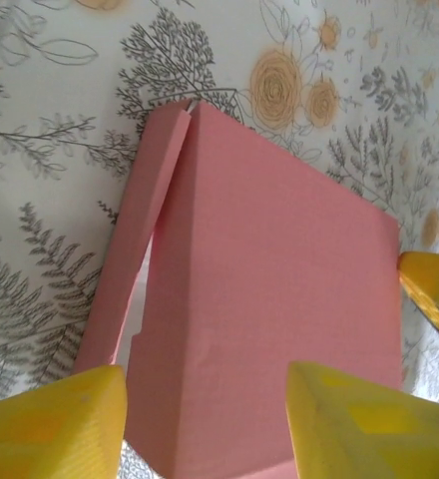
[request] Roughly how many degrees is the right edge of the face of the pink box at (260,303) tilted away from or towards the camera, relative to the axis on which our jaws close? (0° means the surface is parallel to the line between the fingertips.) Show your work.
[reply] Normal (right, down, forward): x=0.72, y=-0.11, z=-0.69
Line between the fingertips: x=1.00, y=-0.02, z=0.04
Result: 44° away from the camera.
